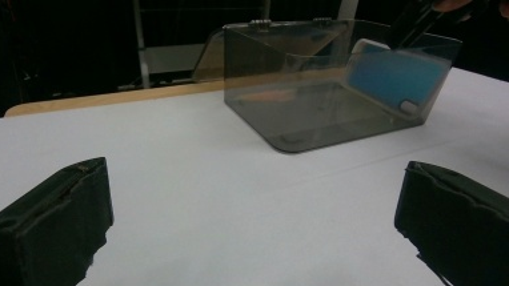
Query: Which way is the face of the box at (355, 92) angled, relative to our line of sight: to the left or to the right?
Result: Right.
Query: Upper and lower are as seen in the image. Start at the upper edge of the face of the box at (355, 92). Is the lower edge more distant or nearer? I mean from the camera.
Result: More distant.
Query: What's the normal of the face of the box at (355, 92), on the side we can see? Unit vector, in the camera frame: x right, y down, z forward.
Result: (0.46, 0.50, -0.74)
